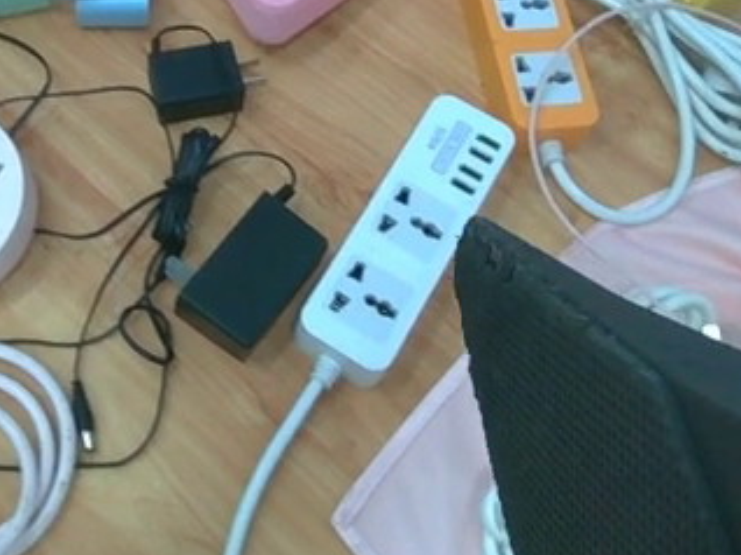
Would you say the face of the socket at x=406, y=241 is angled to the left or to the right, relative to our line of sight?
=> Right.
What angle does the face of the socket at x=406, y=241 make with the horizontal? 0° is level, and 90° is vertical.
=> 0°.
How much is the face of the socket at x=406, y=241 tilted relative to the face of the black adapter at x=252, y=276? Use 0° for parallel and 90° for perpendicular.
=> 3°.
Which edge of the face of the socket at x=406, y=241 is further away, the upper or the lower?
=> Upper.
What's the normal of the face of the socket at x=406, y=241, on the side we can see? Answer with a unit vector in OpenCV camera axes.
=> (0.18, -0.35, -0.92)
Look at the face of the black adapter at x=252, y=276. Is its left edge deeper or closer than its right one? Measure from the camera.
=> Closer.
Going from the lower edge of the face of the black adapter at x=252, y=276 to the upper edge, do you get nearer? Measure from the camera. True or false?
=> False.
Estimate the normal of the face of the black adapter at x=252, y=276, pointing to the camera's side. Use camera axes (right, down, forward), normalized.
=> (0.24, -0.32, -0.92)
